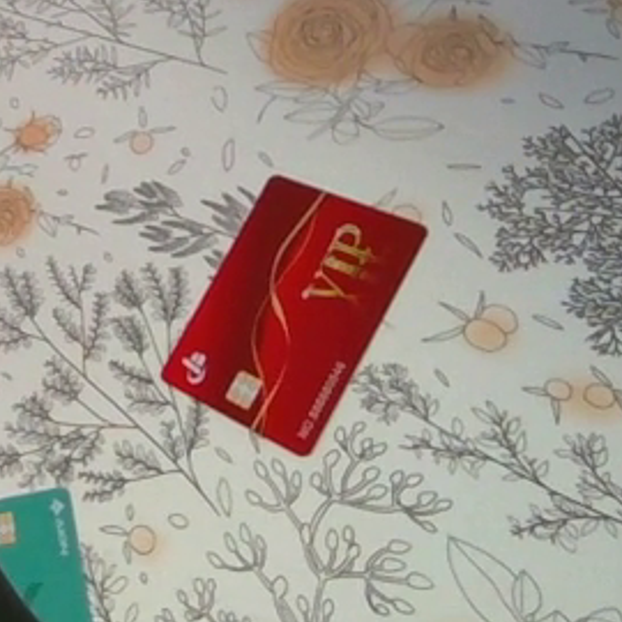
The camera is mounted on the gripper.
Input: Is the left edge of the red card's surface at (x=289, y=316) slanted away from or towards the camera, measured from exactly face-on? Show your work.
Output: Normal (right, down, forward): x=-0.20, y=-0.30, z=-0.93
Result: Away from the camera.
